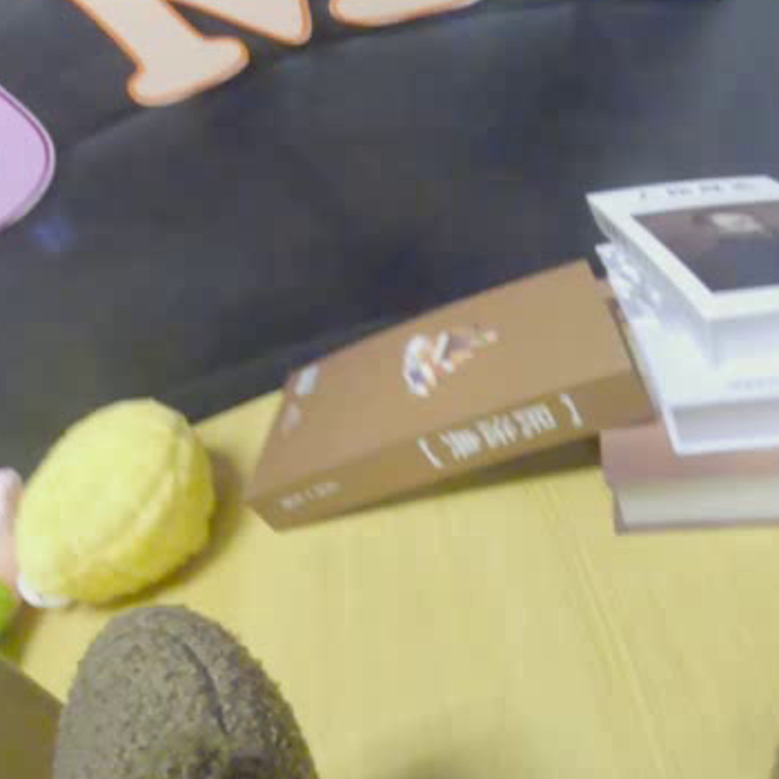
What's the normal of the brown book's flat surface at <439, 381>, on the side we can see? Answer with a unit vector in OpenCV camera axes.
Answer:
x=-0.52, y=-0.73, z=-0.44
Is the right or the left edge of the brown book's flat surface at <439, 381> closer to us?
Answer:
The right edge.
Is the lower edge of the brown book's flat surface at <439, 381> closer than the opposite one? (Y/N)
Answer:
Y
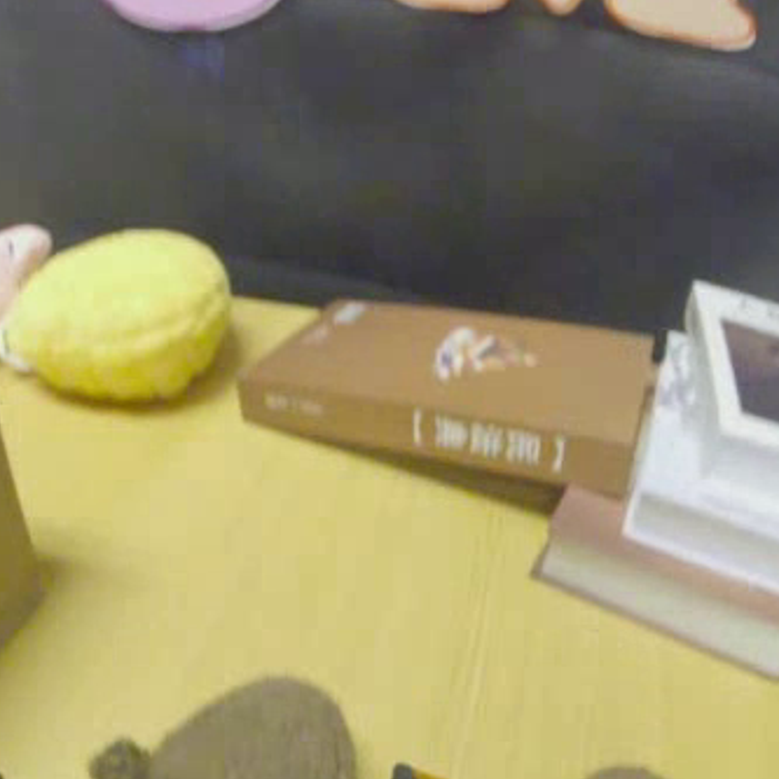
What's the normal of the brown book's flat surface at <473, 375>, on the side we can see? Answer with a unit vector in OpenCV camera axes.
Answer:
x=-0.05, y=-0.89, z=-0.46
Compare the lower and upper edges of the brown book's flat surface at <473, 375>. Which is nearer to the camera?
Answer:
The lower edge.
